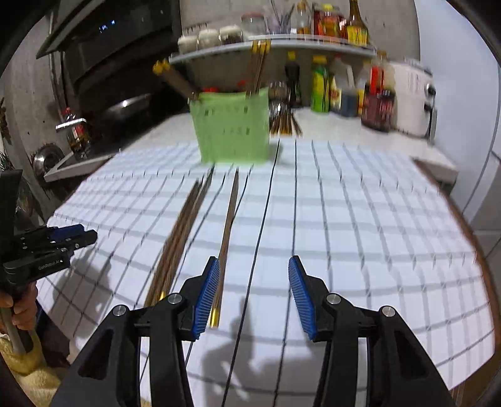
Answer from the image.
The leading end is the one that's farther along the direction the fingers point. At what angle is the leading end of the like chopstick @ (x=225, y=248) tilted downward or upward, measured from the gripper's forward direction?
Upward by 28 degrees

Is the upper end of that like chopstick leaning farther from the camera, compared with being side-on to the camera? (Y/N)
Y

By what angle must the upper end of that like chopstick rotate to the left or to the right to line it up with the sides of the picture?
Turn it to the left by 9 degrees

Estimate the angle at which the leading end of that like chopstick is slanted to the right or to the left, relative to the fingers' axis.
To the right by 2 degrees

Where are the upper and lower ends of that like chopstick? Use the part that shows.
(x=238, y=169) and (x=214, y=328)

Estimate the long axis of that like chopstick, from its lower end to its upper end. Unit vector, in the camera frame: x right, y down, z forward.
[0.04, -0.64, 0.76]

